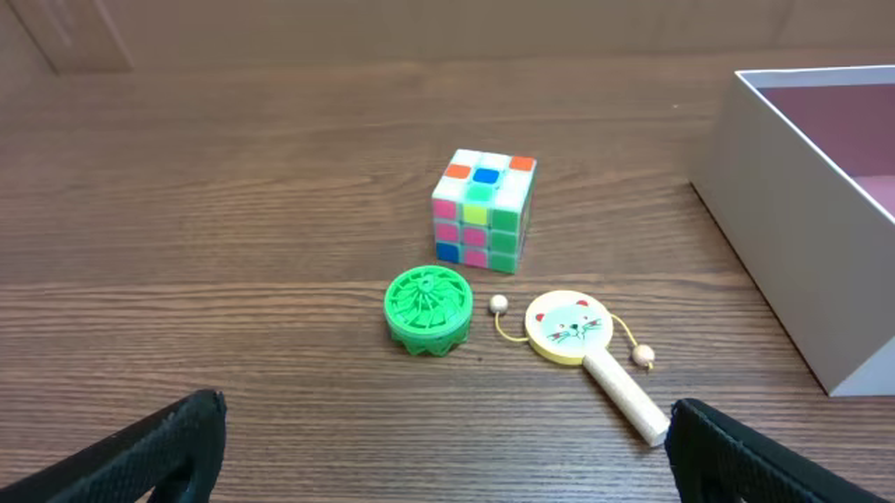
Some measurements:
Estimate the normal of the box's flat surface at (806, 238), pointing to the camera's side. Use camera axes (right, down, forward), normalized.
(-1.00, 0.04, 0.07)
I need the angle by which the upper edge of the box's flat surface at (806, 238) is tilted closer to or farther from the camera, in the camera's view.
3° closer to the camera
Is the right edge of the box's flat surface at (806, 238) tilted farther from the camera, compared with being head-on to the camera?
no
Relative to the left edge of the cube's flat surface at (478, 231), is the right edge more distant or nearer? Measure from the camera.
nearer
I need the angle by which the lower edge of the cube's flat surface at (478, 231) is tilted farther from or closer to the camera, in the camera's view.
42° farther from the camera
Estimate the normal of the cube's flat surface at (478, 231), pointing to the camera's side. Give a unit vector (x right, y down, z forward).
(-0.31, 0.67, -0.67)
